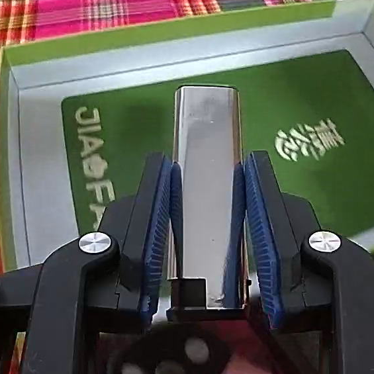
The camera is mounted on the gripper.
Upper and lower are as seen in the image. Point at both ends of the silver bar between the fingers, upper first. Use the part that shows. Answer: column 203, row 85 and column 217, row 312
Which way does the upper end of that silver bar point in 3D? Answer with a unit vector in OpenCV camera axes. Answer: x=-0.03, y=-0.95, z=0.31
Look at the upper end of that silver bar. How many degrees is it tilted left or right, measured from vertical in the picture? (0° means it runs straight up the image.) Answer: Left by 4°
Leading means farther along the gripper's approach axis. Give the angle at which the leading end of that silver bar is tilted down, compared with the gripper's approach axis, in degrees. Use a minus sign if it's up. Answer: -39
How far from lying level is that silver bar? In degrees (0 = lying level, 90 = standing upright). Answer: 8°
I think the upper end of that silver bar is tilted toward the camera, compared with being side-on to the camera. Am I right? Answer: No
